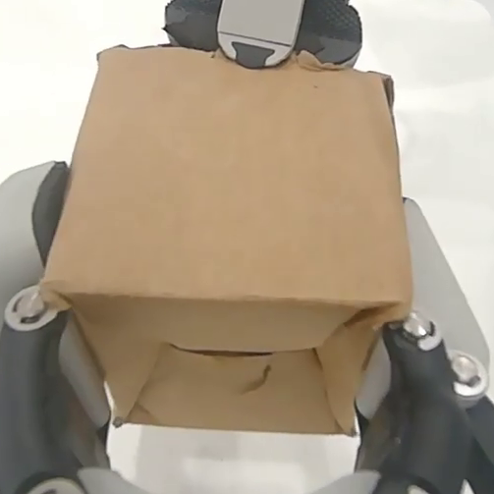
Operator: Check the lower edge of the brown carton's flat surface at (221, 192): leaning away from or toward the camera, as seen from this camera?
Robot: Toward
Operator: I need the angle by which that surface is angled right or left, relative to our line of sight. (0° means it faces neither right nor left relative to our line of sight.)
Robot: 0 deg
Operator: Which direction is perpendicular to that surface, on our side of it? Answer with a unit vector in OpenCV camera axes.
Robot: [0.05, -0.52, -0.85]
